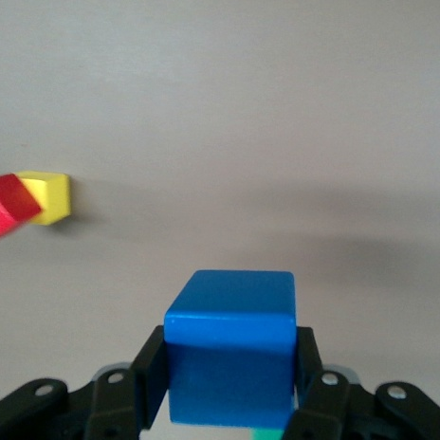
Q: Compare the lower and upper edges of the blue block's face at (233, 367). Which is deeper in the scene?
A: The lower edge
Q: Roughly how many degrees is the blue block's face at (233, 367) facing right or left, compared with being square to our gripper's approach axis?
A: Left by 5 degrees
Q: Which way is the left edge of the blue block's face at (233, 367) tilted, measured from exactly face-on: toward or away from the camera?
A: Away from the camera
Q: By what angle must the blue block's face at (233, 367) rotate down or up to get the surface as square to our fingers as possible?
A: Turn it up by 2 degrees
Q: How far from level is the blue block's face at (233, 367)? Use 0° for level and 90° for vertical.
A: 7 degrees
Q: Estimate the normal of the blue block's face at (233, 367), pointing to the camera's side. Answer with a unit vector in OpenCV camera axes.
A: (-0.18, 0.17, -0.97)
